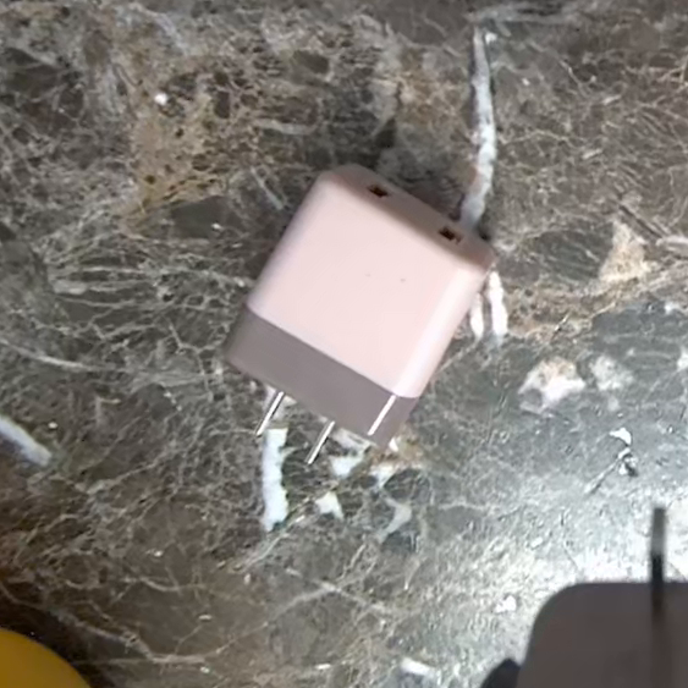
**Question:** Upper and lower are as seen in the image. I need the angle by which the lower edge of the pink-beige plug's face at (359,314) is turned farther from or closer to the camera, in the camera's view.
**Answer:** Farther by 14 degrees

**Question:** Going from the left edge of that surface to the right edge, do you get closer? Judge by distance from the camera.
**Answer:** Yes

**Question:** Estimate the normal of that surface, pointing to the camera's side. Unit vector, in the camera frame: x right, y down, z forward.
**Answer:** x=-0.30, y=0.27, z=-0.92

